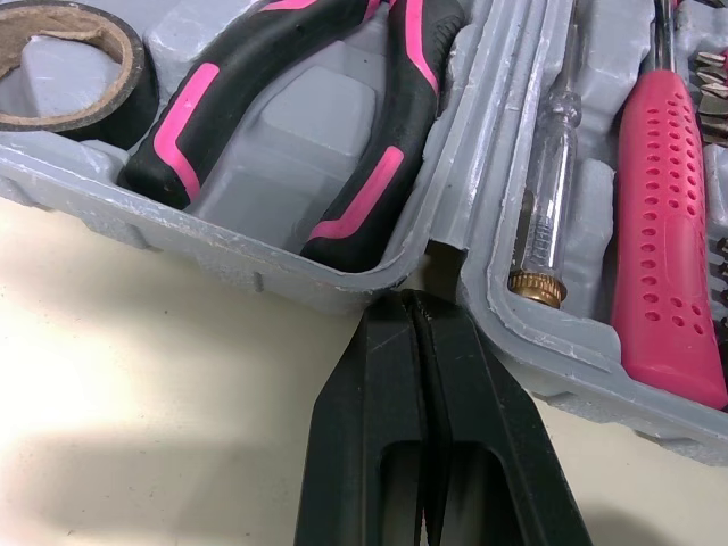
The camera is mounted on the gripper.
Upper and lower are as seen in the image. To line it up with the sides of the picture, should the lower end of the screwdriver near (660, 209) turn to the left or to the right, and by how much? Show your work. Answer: Ends: lower (662, 402); upper (657, 0)
Result: turn it 1 degree left
